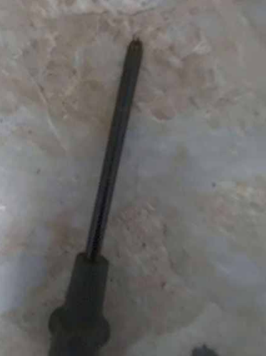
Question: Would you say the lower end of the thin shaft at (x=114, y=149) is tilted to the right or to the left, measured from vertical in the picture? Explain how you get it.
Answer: Ends: lower (x=90, y=262); upper (x=137, y=39)
Result: left

